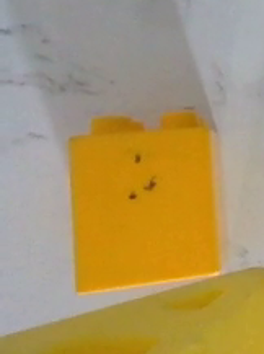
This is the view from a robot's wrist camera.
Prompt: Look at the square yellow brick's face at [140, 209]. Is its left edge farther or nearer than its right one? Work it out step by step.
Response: Normal (right, down, forward): x=-0.19, y=0.01, z=-0.98
Result: farther

